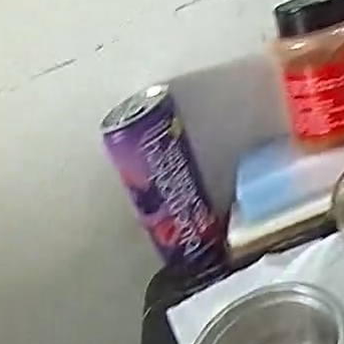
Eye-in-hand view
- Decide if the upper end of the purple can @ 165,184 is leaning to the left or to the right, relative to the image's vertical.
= to the left
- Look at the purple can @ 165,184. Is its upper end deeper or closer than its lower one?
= closer
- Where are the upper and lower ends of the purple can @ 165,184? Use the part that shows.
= 135,94 and 202,272
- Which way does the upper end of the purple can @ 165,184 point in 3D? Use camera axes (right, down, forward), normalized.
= x=-0.37, y=-0.83, z=-0.41
